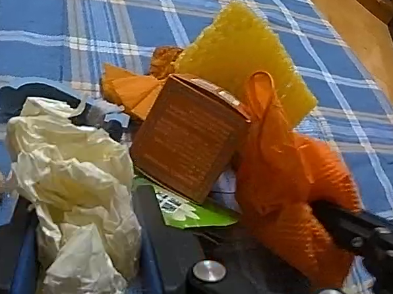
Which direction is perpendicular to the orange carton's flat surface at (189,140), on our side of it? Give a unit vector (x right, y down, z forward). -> x=-0.17, y=0.16, z=-0.97
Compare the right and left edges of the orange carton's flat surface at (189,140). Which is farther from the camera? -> the left edge
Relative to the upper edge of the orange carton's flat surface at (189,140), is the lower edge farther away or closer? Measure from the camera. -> farther away
